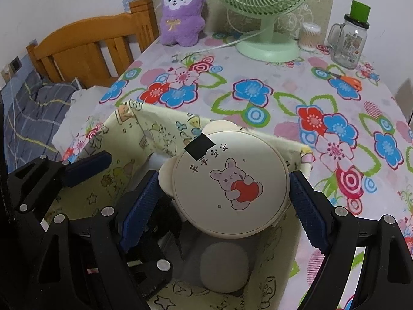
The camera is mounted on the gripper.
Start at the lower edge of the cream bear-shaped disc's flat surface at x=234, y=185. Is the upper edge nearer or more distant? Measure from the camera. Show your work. Normal (right, down, forward): x=-0.07, y=-0.47, z=-0.88
Result: more distant
